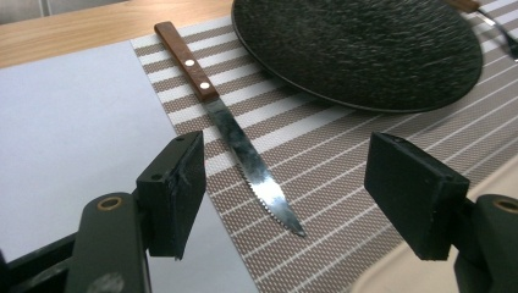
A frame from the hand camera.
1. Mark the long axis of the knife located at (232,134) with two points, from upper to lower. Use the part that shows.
(161,21) and (298,239)
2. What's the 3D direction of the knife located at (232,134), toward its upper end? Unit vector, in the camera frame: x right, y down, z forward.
(-0.51, -0.78, 0.37)
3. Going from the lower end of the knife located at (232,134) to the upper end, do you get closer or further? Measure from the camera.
further
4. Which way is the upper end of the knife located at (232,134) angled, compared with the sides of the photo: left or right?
left
